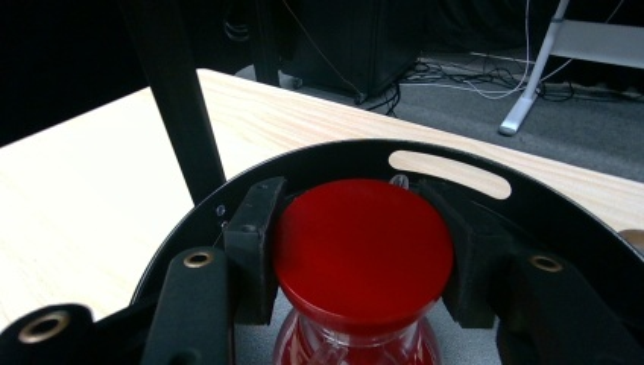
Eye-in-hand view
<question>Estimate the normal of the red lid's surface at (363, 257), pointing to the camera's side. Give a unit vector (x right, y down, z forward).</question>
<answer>[0.00, -0.76, -0.65]</answer>
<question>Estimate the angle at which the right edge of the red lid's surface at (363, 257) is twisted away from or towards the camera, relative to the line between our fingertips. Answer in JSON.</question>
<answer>{"direction": "towards", "degrees": 1}</answer>
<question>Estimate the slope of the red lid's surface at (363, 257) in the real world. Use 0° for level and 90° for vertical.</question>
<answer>2°</answer>
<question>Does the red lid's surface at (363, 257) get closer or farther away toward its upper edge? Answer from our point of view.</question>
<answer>farther away</answer>
